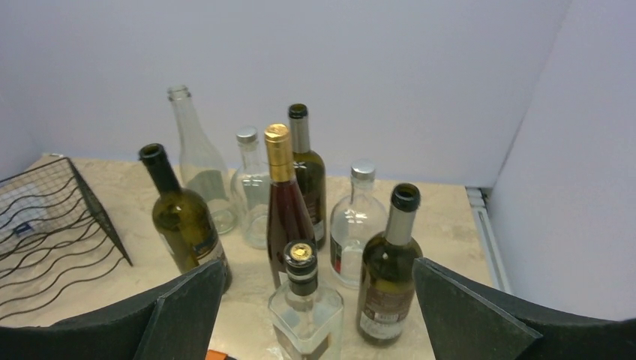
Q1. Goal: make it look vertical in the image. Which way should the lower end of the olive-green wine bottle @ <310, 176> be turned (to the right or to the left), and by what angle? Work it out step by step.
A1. Ends: lower <325, 247>; upper <294, 104>
Result: turn it 12 degrees left

